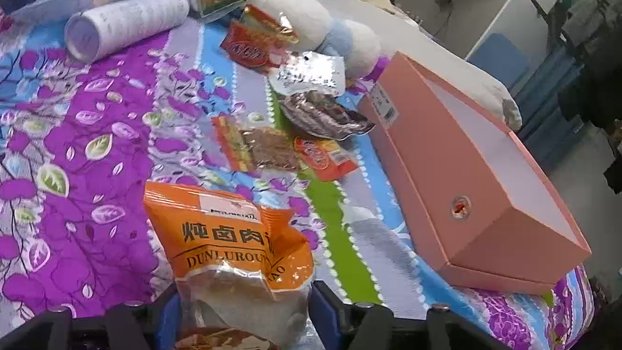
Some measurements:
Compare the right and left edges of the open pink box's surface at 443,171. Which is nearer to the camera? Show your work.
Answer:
Normal (right, down, forward): (-0.85, -0.27, -0.45)
Result: right
